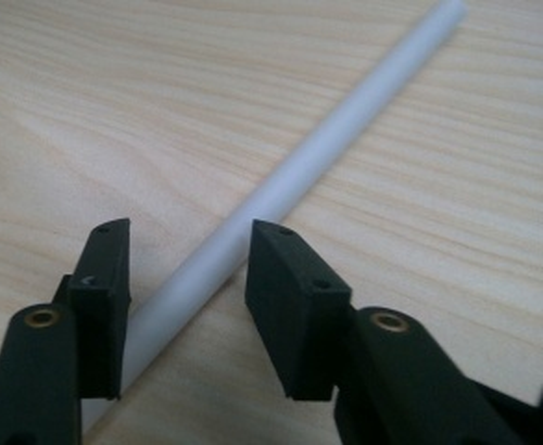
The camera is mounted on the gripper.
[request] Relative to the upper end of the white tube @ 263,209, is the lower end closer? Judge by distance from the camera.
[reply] Yes.
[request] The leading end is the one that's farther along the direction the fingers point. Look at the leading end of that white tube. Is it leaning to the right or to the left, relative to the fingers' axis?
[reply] To the right.
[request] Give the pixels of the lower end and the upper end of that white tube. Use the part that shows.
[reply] 108,371 and 460,1
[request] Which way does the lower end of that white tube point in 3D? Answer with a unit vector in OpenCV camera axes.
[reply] x=-0.56, y=0.63, z=-0.53
